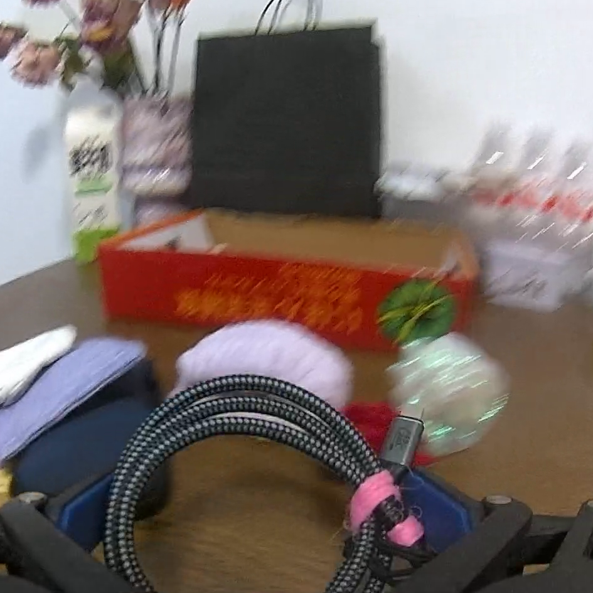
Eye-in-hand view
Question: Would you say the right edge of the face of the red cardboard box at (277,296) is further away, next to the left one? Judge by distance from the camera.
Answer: Nope

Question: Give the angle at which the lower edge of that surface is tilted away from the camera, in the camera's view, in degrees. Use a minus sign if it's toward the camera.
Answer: 20

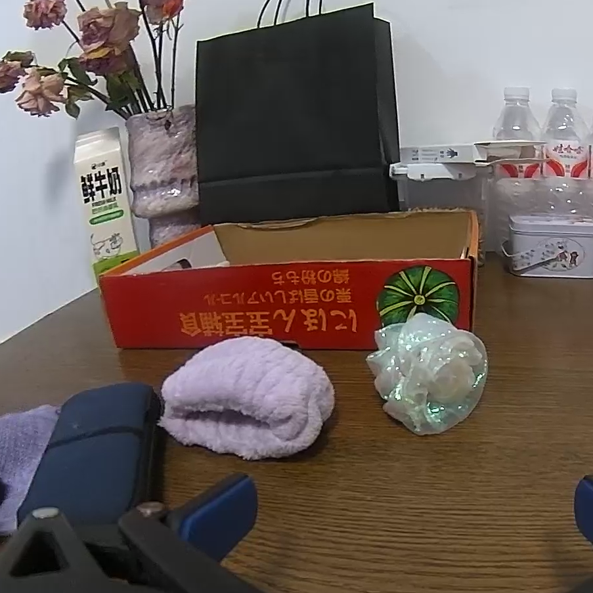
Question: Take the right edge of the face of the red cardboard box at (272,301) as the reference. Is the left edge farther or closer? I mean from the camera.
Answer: Farther

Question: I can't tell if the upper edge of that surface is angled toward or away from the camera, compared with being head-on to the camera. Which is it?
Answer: Toward

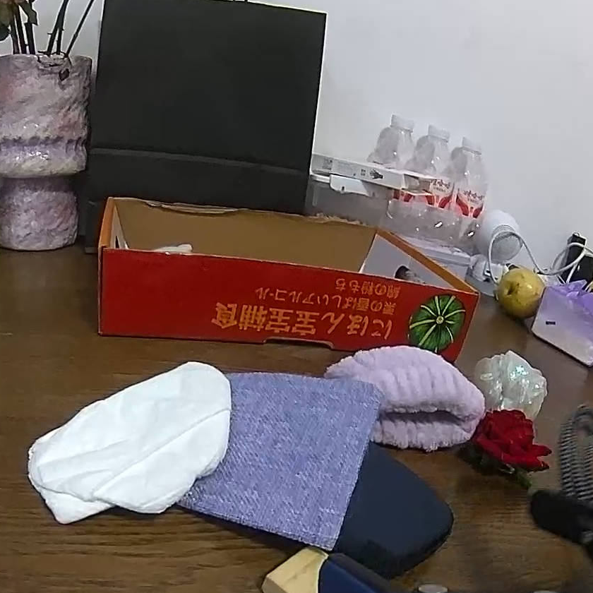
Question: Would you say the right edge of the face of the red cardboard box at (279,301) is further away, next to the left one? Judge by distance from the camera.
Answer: Yep

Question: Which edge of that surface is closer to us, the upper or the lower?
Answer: Upper

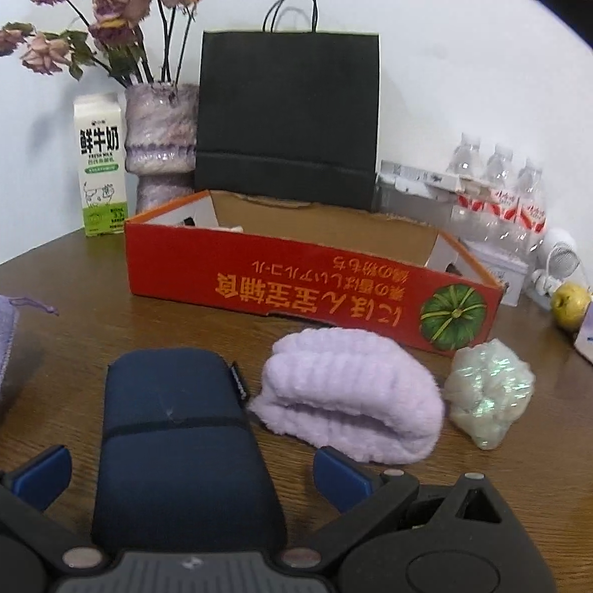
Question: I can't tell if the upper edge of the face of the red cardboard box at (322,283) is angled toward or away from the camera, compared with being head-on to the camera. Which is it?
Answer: Toward

